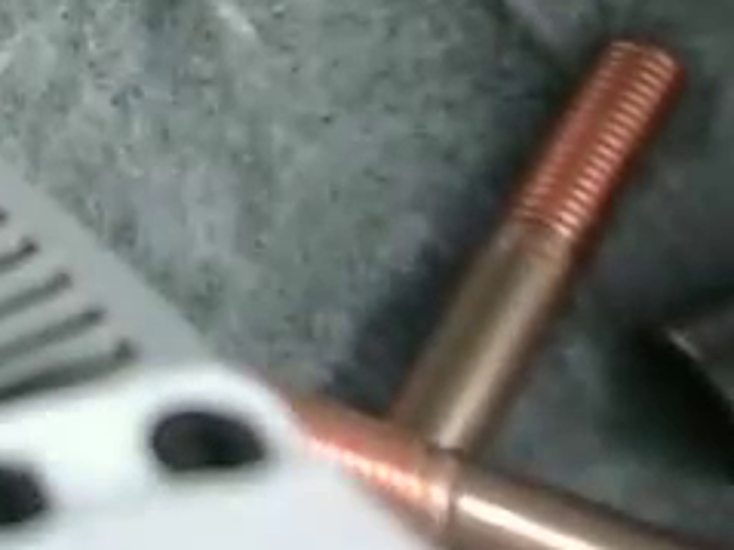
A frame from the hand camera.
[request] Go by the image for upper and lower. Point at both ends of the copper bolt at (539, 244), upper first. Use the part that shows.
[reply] (651, 44) and (427, 443)
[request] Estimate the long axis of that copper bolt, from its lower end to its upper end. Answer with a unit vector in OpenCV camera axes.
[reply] [0.50, -0.81, 0.30]
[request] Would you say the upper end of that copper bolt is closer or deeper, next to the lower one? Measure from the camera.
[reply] Deeper
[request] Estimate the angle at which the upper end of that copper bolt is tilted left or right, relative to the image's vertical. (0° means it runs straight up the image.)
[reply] 29° right
